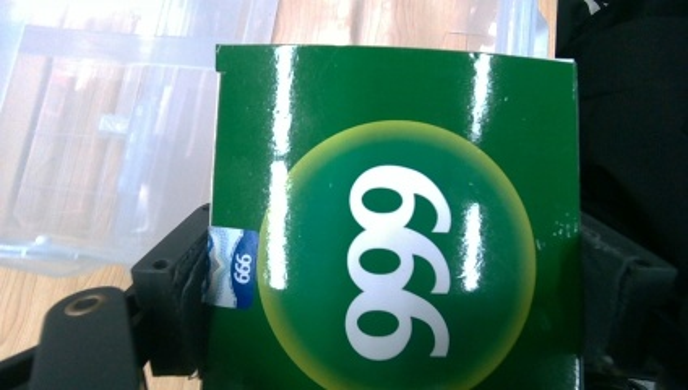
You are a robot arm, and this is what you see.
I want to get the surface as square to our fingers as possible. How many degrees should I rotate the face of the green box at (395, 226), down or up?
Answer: Turn it down by 19°
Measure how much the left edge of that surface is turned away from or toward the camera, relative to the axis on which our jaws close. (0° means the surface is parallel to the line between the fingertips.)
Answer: Away by 2°
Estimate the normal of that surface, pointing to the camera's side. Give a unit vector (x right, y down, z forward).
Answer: x=-0.03, y=-0.03, z=-1.00
